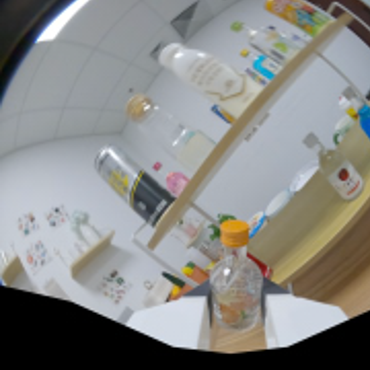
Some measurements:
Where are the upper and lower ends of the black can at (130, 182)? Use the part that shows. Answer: (100, 150) and (164, 214)
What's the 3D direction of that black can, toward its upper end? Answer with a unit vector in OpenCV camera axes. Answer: [-0.75, -0.65, 0.12]
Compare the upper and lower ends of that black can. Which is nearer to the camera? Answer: Lower
